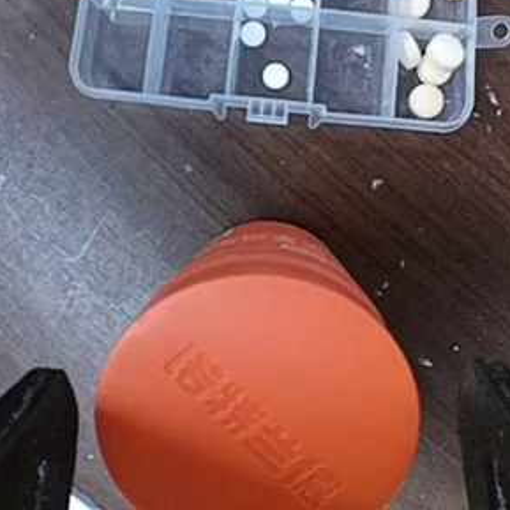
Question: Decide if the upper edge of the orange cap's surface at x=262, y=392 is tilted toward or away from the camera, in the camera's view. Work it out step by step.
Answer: Normal (right, down, forward): x=-0.04, y=0.12, z=-0.99
Result: Toward

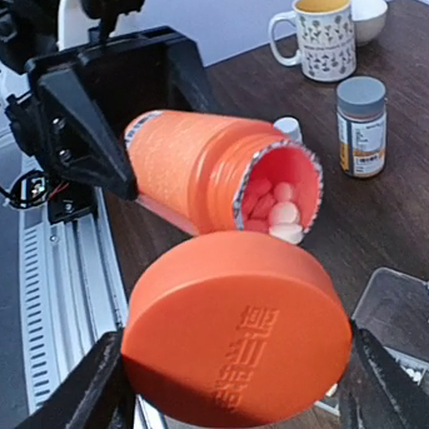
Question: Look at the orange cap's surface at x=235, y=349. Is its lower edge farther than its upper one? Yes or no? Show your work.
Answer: Normal (right, down, forward): x=0.06, y=0.37, z=-0.93
Result: Yes

